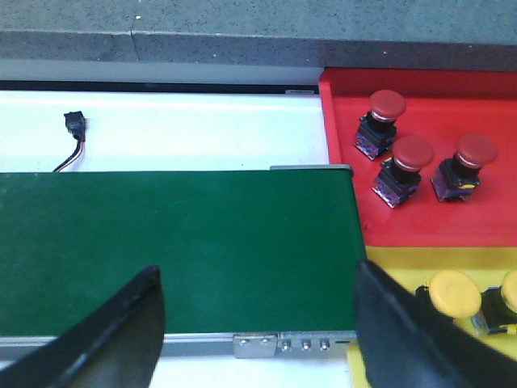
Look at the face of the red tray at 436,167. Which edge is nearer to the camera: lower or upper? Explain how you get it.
Normal (right, down, forward): (0.01, -0.54, -0.84)
Result: lower

